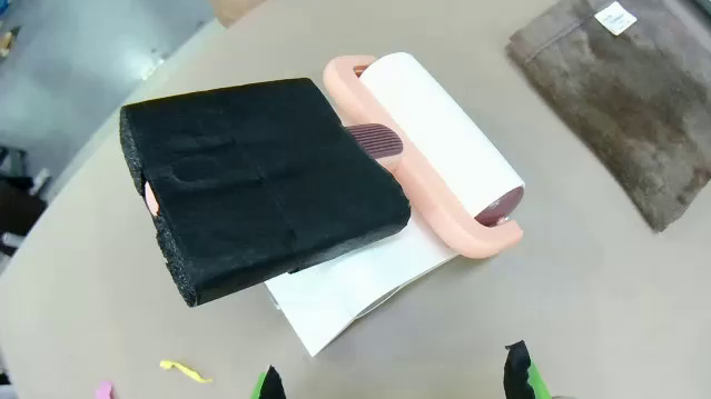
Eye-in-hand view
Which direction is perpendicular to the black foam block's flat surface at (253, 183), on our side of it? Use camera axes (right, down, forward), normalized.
x=0.42, y=-0.55, z=-0.72

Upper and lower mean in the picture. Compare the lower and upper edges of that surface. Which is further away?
the upper edge

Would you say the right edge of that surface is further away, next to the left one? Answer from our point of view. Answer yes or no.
yes

